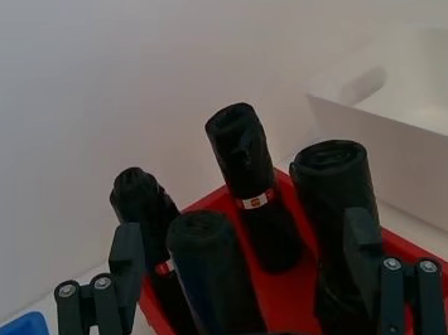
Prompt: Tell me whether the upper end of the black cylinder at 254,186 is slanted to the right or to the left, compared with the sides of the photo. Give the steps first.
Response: Ends: upper 226,107; lower 284,270
Result: left

